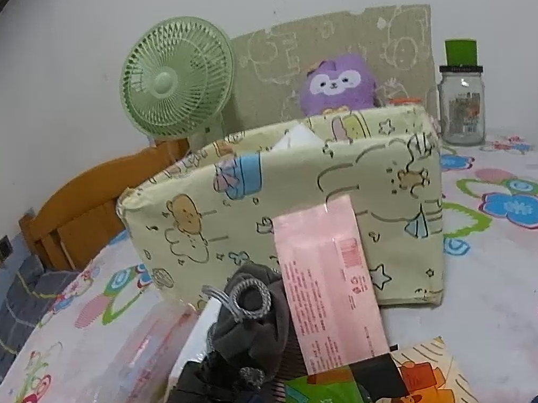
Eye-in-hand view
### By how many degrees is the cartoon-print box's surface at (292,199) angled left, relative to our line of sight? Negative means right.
17

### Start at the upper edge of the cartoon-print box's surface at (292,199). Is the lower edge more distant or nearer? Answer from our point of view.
more distant

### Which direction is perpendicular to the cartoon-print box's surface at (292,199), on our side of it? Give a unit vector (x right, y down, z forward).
x=-0.33, y=0.39, z=-0.86

